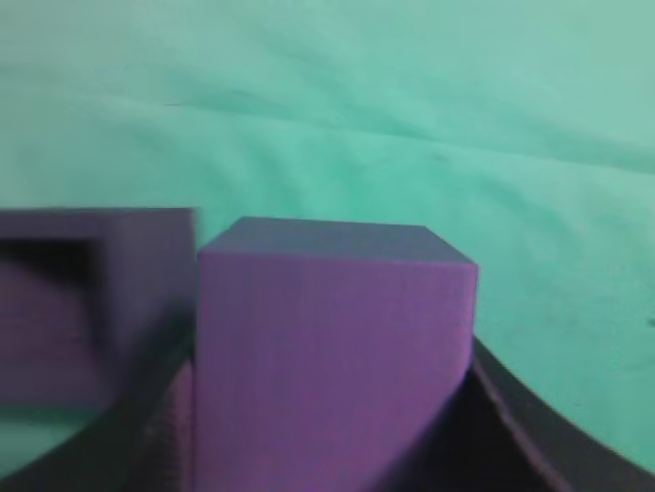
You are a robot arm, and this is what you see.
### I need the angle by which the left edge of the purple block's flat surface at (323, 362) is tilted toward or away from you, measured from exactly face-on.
0 deg

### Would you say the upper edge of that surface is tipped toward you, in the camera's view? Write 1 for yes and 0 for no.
1

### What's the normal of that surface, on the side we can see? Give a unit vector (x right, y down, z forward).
[0.01, 0.16, -0.99]

